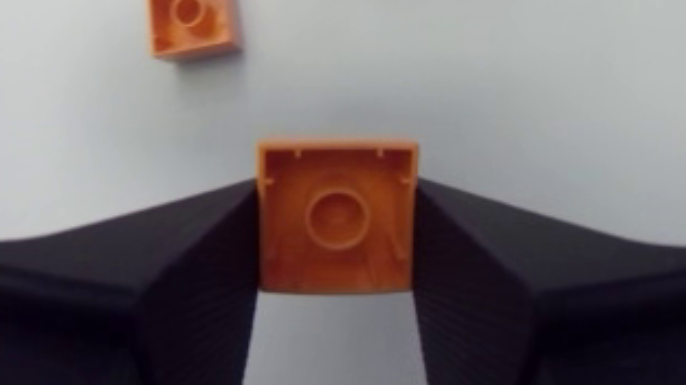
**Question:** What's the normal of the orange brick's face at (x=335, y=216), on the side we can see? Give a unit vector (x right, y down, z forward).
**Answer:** x=0.04, y=0.19, z=-0.98

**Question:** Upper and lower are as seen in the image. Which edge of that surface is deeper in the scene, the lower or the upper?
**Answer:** lower

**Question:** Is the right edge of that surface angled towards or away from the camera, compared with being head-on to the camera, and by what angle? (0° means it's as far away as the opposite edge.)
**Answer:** away by 1°

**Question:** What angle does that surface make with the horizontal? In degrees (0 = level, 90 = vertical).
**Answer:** 5°

